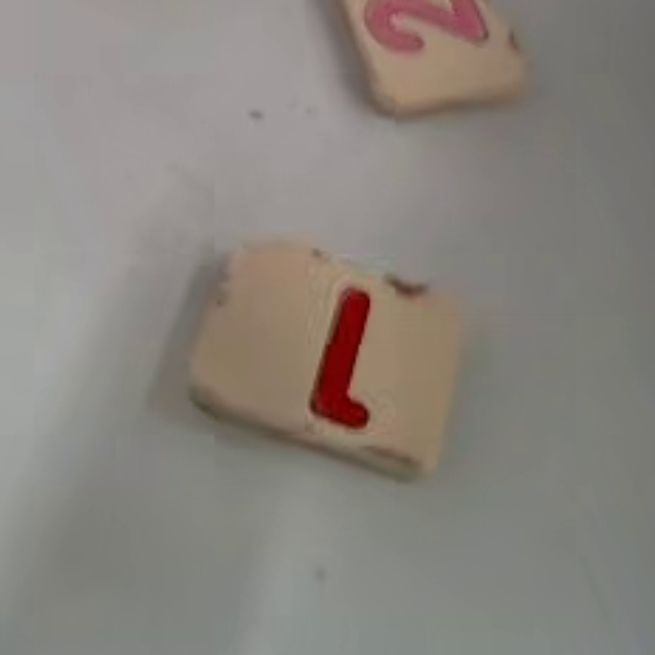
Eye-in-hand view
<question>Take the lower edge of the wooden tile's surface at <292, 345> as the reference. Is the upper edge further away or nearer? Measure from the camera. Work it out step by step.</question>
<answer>Normal (right, down, forward): [0.16, -0.46, -0.87]
Result: further away</answer>
